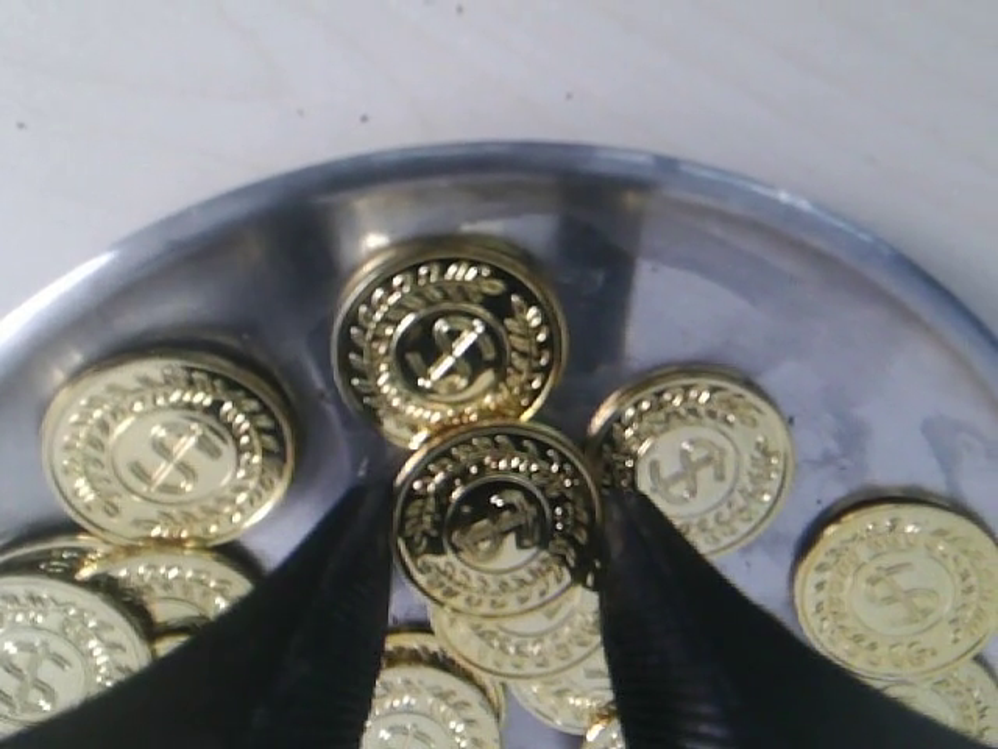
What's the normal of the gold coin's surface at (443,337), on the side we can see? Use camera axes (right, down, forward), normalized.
x=0.09, y=0.37, z=-0.92
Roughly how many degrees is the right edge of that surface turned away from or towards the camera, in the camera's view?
away from the camera by 2 degrees
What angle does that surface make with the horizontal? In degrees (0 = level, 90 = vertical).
6 degrees
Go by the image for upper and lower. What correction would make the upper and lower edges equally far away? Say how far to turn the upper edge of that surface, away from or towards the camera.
turn it away from the camera by 19 degrees
